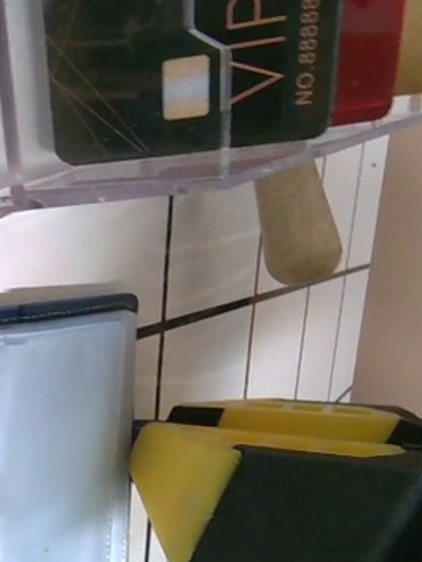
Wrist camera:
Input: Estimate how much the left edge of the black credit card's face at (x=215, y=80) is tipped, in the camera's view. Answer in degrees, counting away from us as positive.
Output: -3
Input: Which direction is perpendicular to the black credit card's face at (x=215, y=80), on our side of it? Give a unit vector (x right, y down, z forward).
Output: x=0.06, y=0.28, z=-0.96
